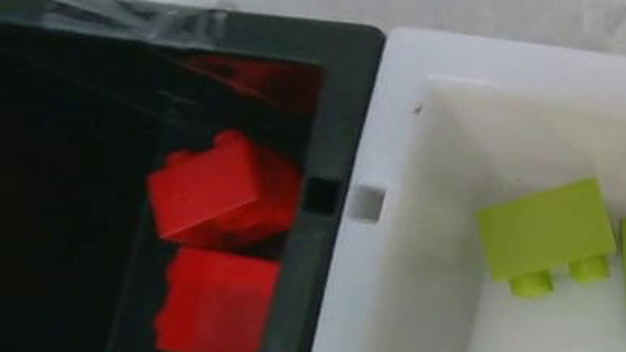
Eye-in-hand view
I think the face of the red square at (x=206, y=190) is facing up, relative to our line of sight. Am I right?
yes
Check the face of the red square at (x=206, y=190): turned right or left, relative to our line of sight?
left
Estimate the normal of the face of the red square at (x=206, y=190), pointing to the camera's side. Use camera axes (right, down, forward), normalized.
x=-0.44, y=-0.22, z=-0.87
